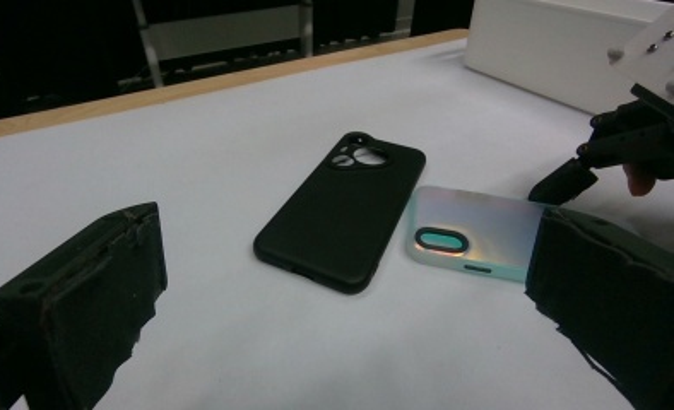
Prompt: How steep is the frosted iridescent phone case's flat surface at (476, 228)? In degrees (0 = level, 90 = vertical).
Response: 2 degrees

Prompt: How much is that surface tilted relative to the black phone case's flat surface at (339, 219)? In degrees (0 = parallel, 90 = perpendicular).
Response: 2 degrees

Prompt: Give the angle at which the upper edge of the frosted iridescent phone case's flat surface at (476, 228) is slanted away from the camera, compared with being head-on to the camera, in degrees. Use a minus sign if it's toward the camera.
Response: 51

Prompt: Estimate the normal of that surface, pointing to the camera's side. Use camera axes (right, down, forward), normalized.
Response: x=0.04, y=-0.78, z=-0.62

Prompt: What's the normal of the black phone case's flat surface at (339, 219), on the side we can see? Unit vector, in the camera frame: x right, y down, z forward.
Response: x=0.06, y=-0.76, z=-0.65

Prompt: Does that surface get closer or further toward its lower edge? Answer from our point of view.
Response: closer

